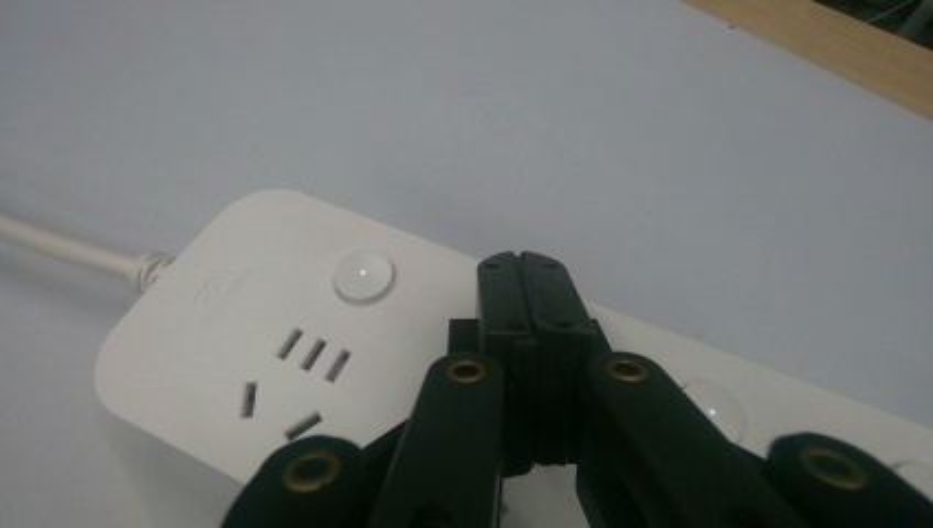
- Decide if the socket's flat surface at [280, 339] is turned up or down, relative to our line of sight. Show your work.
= Normal (right, down, forward): [0.01, -0.53, -0.85]
Result: up
